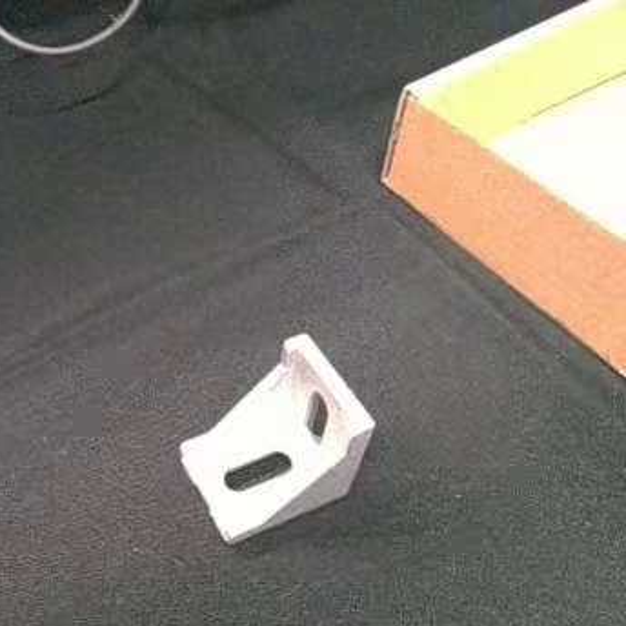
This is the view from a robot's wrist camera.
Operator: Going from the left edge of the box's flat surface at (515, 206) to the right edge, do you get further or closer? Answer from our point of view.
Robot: closer
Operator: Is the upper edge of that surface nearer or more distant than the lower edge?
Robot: nearer
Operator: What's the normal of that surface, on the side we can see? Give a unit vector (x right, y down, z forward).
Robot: [-0.79, 0.39, -0.47]
